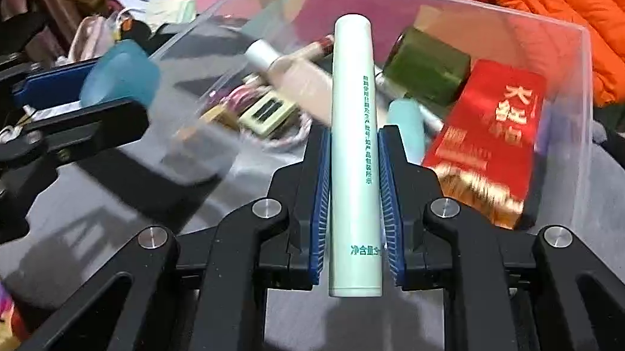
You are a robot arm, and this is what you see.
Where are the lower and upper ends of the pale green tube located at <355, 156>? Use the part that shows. <353, 297> and <355, 14>
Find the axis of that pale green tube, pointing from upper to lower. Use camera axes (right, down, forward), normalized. x=-0.07, y=0.92, z=-0.39
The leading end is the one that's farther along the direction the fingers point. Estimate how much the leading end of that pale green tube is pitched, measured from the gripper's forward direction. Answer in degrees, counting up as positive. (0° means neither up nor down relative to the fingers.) 32
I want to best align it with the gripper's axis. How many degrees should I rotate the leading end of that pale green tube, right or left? turn it left by 1°
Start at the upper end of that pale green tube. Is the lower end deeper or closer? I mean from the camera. closer
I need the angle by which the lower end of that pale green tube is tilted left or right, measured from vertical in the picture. 0°
